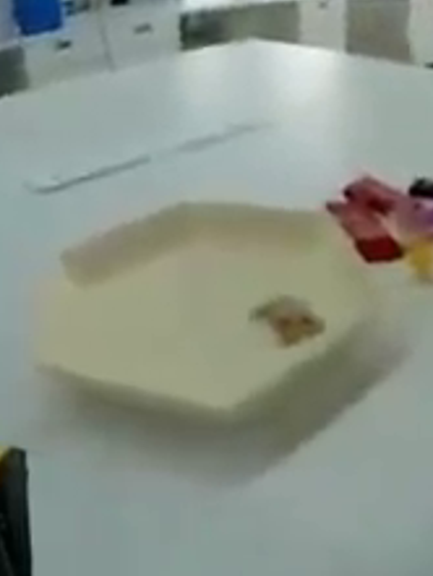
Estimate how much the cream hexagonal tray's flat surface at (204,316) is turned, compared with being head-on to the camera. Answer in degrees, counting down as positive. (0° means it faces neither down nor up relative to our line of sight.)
-53
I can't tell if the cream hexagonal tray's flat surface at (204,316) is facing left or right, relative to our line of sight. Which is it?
Left.
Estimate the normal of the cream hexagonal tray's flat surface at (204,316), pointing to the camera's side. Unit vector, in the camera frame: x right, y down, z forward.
[-0.11, -0.83, -0.55]
